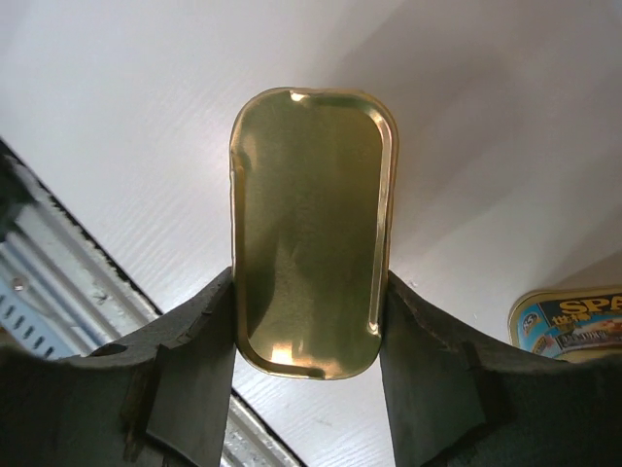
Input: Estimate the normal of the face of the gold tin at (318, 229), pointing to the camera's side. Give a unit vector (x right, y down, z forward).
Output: (-0.09, 0.21, -0.97)
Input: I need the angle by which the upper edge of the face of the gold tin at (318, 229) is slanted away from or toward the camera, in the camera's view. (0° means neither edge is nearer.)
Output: 12 degrees toward.
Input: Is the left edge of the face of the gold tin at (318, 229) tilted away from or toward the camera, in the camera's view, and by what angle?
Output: 4 degrees away.
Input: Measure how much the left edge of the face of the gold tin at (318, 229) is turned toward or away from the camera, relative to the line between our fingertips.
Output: 6 degrees away.
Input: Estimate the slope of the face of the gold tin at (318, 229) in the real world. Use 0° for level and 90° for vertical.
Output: 12 degrees.
